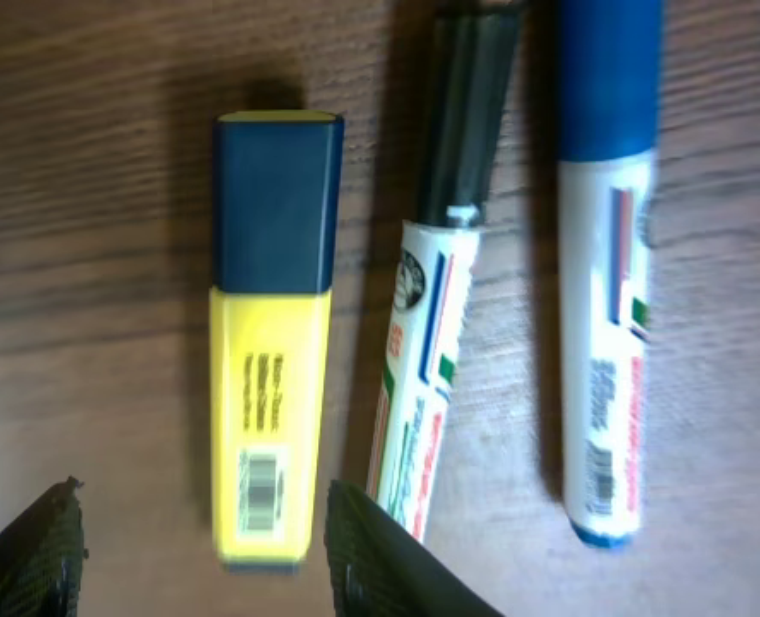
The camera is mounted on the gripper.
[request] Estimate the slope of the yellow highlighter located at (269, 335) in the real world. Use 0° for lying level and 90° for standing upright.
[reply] 1°.
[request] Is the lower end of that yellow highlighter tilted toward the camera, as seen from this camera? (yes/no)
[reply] No.
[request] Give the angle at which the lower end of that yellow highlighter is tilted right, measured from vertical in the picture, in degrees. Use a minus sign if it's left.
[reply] -2
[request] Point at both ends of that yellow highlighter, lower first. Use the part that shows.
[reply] (260, 567) and (278, 112)
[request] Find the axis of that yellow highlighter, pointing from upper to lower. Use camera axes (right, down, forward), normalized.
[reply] x=-0.11, y=0.91, z=0.40
